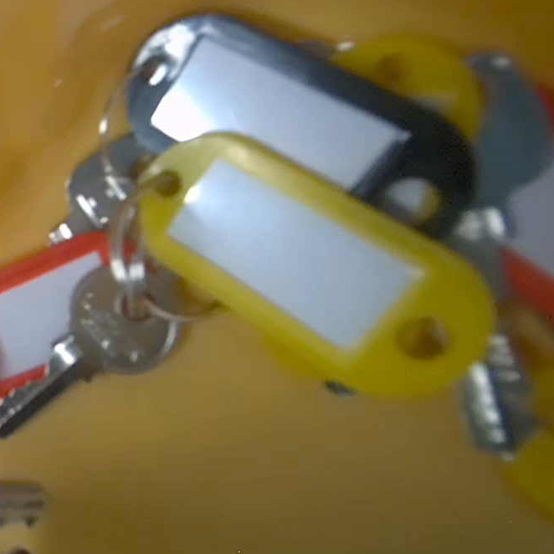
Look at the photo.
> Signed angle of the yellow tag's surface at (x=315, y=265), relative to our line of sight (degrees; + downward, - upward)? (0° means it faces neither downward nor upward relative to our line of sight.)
1
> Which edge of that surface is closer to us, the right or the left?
left
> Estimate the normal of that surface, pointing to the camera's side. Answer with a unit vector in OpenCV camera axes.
(0.22, 0.03, -0.98)
